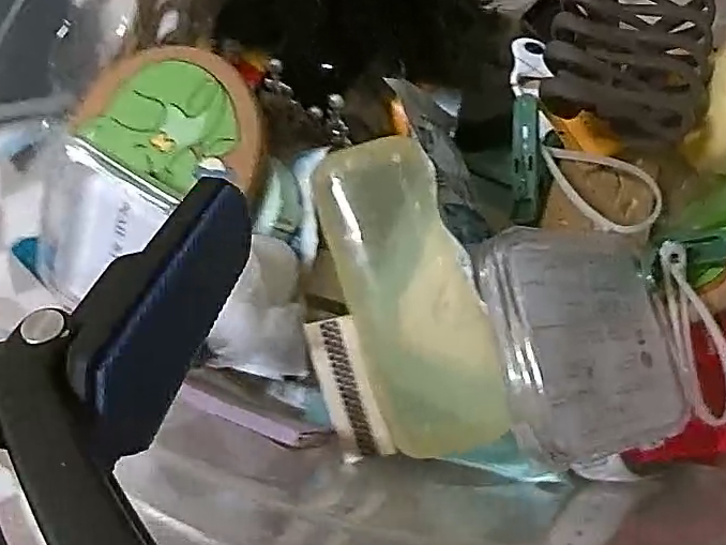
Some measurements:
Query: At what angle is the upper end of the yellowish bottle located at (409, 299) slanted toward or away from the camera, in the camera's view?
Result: away from the camera by 3°
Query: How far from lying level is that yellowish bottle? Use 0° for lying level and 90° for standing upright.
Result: 9°
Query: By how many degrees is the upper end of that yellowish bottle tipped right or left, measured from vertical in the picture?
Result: left by 17°
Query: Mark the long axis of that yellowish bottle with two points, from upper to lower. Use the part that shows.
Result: (367, 141) and (459, 452)
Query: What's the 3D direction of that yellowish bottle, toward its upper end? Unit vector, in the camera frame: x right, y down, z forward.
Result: [-0.24, -0.97, 0.10]
